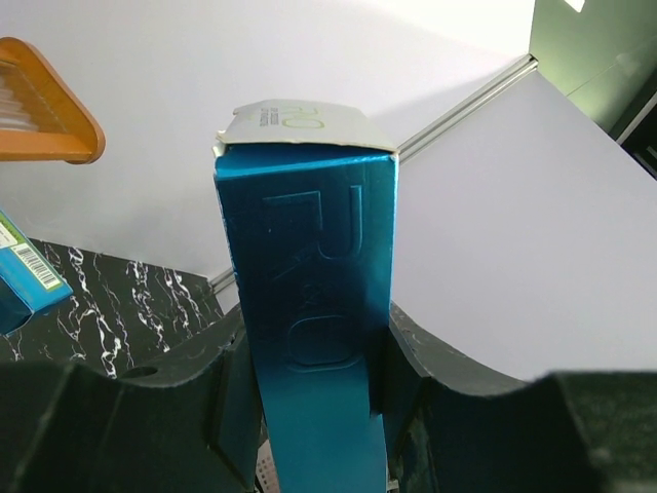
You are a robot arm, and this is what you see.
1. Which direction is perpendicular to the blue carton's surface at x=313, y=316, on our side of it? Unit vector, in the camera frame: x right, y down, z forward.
(0.16, 0.46, -0.87)
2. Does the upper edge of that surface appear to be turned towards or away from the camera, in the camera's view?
Towards.
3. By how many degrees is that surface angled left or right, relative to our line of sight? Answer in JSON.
{"direction": "right", "degrees": 9}
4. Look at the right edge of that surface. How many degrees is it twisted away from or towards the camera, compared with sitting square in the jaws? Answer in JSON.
{"direction": "away", "degrees": 9}
